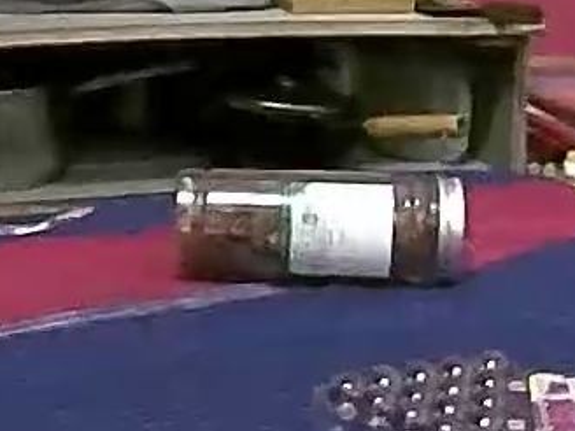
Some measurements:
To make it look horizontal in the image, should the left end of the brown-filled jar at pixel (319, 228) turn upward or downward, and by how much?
Turn it 1 deg up

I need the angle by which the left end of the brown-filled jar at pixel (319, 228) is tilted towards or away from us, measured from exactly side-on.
3 deg away

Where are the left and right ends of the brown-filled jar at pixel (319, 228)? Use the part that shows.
(174, 231) and (464, 225)

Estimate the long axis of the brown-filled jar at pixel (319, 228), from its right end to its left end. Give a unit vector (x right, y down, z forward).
x=-1.00, y=0.02, z=0.08

